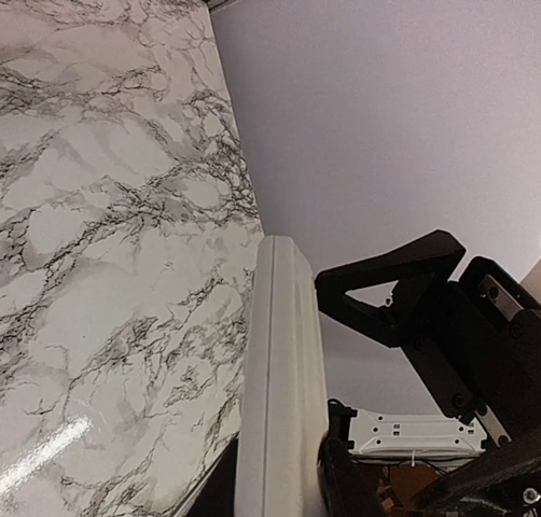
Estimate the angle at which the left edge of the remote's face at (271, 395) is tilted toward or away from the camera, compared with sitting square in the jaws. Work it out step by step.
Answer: Normal (right, down, forward): x=-0.19, y=-0.81, z=-0.55
Line between the fingertips: x=1.00, y=-0.02, z=-0.05
Result: 8 deg away
